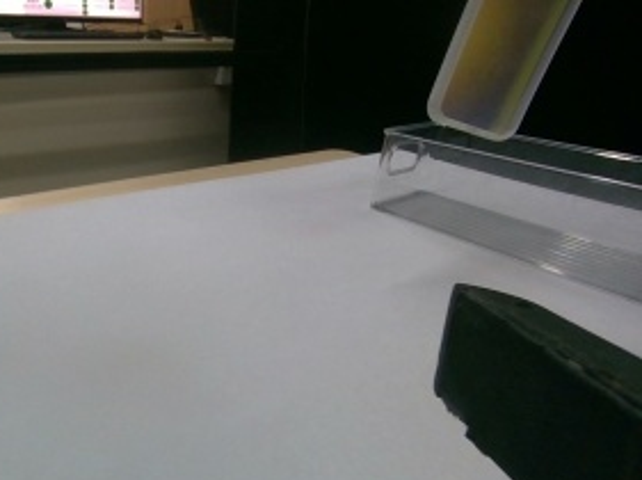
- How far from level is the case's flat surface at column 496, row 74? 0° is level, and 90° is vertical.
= 76°.
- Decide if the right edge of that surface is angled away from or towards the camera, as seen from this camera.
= Away.
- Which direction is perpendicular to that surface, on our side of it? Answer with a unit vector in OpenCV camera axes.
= x=0.13, y=0.18, z=-0.98
